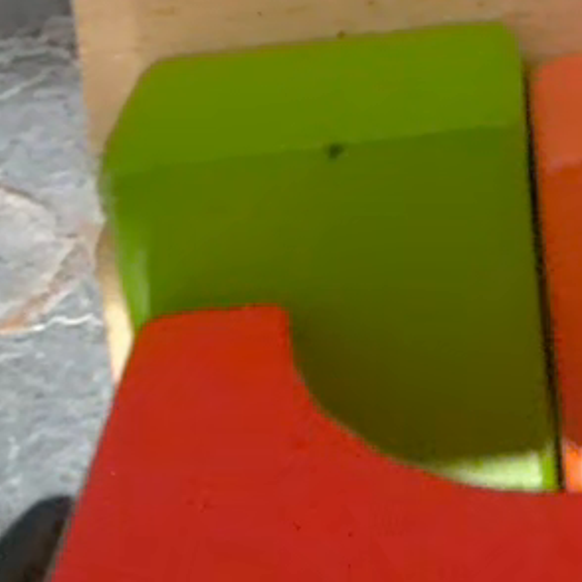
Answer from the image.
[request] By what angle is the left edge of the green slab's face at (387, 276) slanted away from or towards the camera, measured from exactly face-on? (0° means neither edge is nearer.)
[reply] 3° away
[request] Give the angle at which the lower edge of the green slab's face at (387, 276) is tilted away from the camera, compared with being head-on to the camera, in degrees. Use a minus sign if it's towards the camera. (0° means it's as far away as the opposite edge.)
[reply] 31
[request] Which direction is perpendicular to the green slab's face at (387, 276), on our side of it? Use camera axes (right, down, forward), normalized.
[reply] x=-0.10, y=0.52, z=-0.85
